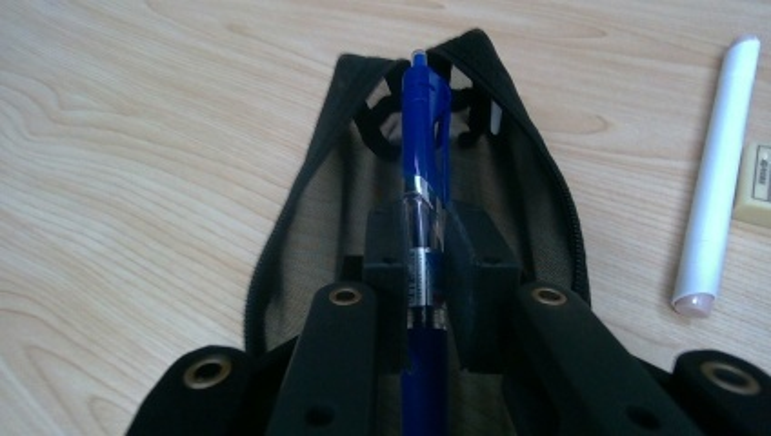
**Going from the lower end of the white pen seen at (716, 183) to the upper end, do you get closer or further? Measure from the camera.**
further

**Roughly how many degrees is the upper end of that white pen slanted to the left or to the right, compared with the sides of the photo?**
12 degrees right

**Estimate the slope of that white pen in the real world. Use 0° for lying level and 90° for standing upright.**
0 degrees

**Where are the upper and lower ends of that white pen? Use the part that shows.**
(747, 35) and (689, 316)

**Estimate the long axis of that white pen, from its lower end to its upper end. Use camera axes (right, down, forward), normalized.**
x=0.45, y=-0.83, z=0.34

